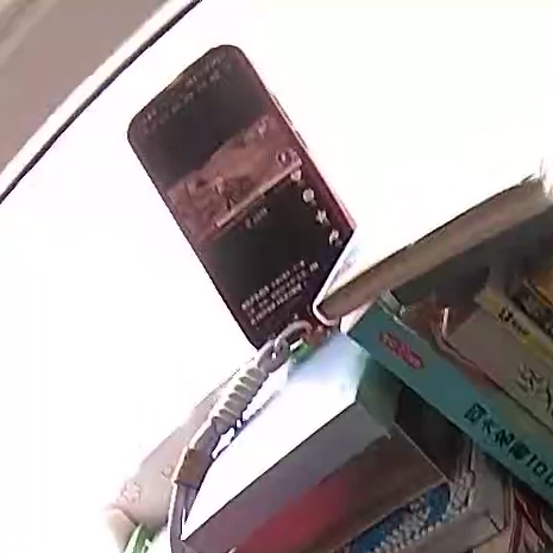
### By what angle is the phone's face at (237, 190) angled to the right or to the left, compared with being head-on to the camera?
28° left

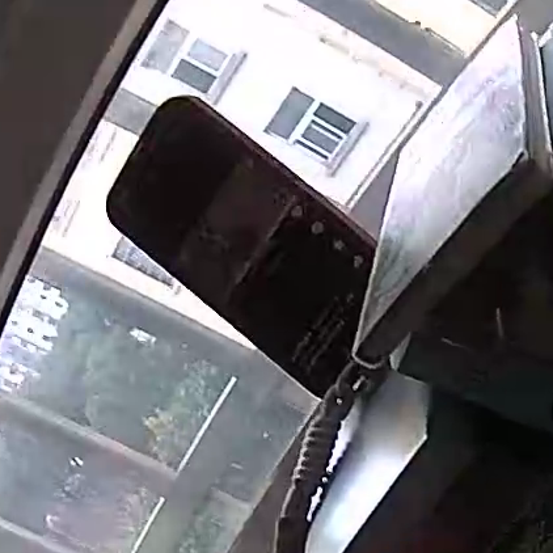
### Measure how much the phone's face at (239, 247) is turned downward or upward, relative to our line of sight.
10° down

